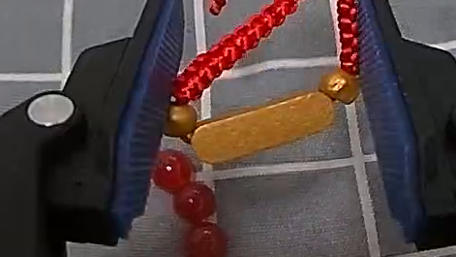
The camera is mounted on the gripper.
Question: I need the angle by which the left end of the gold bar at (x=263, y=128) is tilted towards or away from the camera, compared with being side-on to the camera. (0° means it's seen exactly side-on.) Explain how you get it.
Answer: Ends: left (x=192, y=149); right (x=334, y=103)
Axis, right to left (right, down, forward): x=-0.95, y=0.31, z=-0.01
Result: 4° towards

